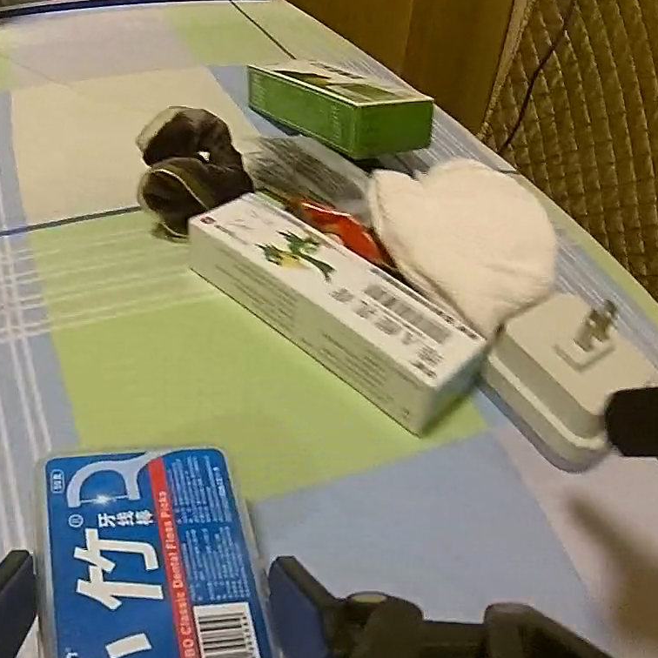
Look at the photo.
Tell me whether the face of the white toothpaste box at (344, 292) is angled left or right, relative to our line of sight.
Right
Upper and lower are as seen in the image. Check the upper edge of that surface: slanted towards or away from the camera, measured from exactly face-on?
Away
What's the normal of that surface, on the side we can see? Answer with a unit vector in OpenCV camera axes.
x=0.17, y=-0.73, z=-0.66
